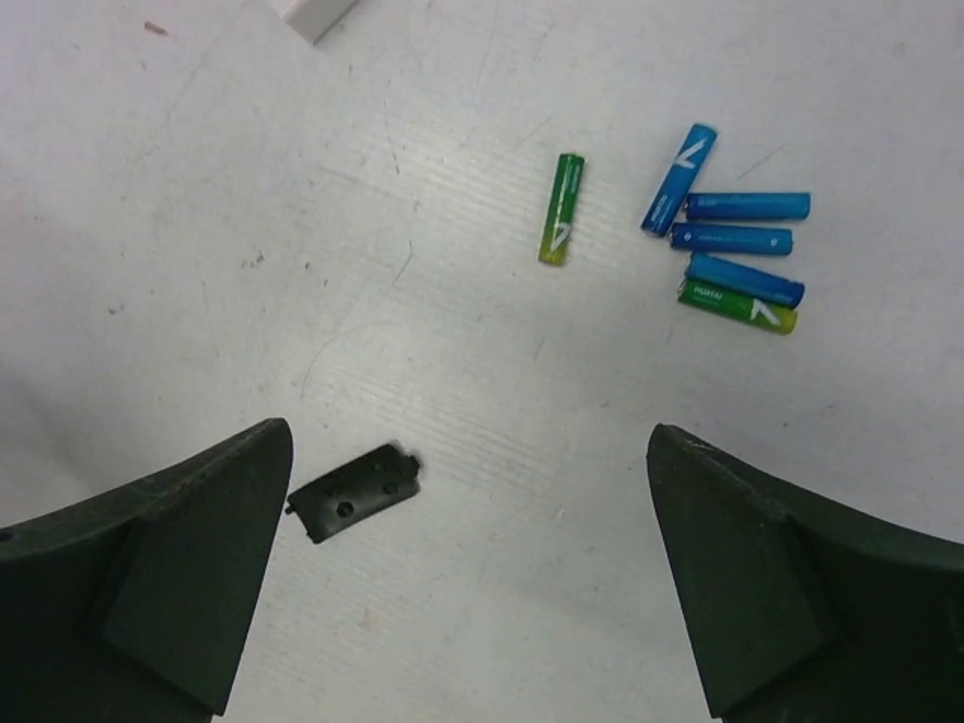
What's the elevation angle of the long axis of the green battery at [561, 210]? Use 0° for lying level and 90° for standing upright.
1°
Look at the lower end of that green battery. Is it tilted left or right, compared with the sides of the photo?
left
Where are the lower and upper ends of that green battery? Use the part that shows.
[551, 264] and [573, 154]
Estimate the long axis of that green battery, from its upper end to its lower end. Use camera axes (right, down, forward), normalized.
(-0.18, 0.97, 0.15)
